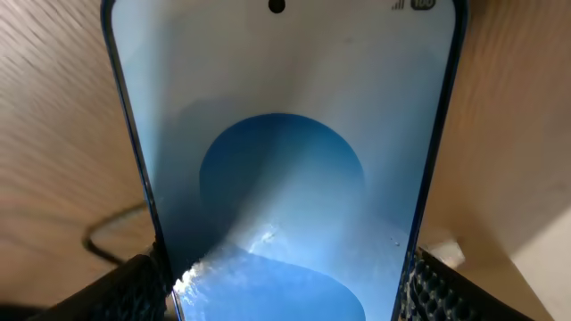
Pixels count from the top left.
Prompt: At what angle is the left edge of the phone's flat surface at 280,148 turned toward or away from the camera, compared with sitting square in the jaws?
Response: 3° away

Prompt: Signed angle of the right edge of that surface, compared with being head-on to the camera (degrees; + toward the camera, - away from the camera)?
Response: 5

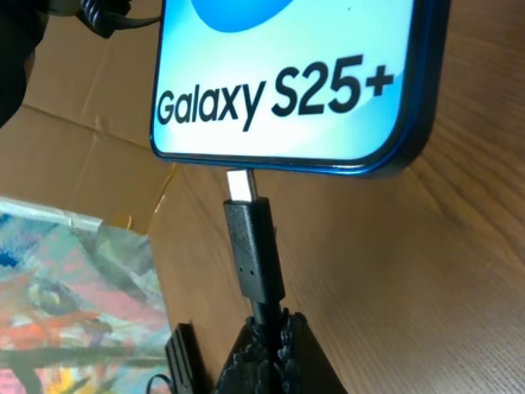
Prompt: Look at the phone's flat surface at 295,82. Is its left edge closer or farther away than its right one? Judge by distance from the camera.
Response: farther away

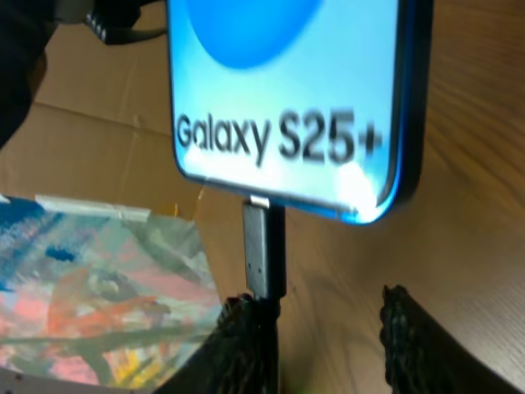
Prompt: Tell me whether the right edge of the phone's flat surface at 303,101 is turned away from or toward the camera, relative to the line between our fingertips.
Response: toward

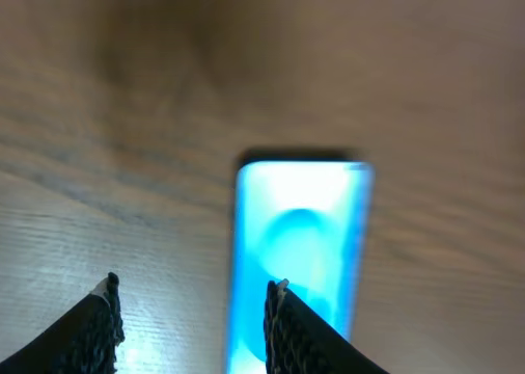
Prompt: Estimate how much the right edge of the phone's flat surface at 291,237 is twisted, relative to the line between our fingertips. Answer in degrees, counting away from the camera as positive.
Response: 8

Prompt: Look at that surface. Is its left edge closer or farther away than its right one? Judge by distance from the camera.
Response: closer

